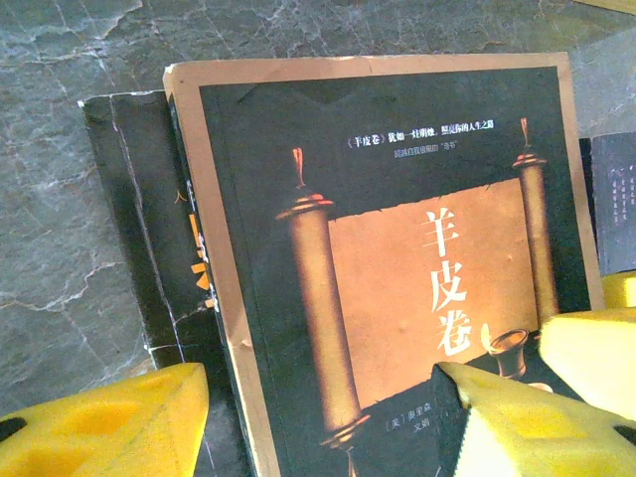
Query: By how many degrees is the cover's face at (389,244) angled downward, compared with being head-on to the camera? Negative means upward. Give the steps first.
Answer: Normal (right, down, forward): [0.44, 0.04, -0.90]
Result: 4
